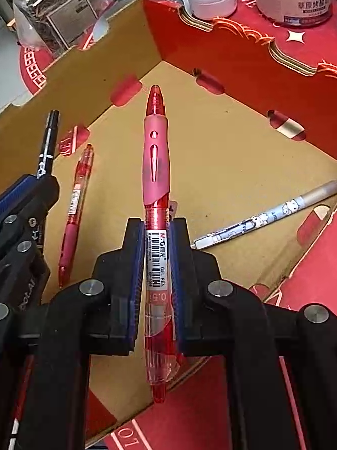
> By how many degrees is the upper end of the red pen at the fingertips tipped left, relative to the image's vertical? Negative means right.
1
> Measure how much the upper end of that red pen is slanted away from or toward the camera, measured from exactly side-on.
4 degrees away.
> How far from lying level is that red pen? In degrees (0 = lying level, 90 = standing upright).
11 degrees.
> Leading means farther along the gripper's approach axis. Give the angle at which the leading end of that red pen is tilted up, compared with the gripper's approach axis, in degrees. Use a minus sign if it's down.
54
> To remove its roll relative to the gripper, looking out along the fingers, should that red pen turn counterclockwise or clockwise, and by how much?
Turn it 2 degrees clockwise.
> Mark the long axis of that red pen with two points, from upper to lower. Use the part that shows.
<154, 85> and <162, 402>
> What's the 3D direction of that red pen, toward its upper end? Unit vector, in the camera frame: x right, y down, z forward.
(-0.03, -0.99, 0.12)
